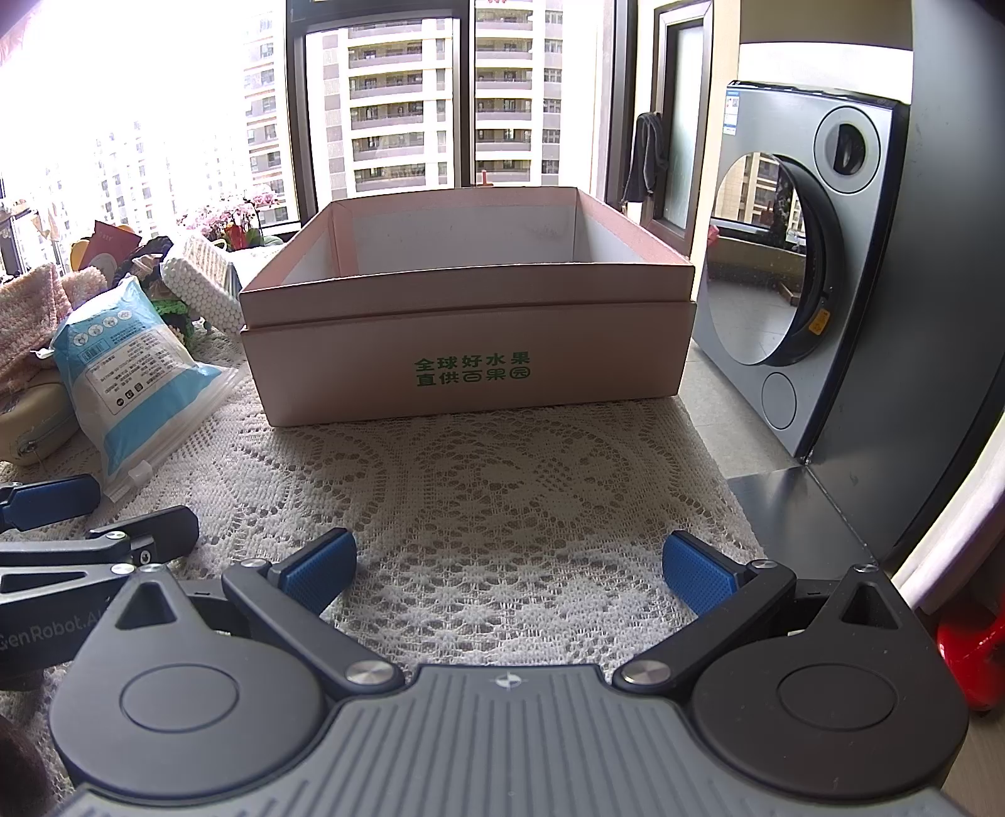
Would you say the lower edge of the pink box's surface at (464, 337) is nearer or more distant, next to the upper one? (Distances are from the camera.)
more distant
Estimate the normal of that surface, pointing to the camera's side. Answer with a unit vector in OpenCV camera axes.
(0.10, 0.56, -0.82)
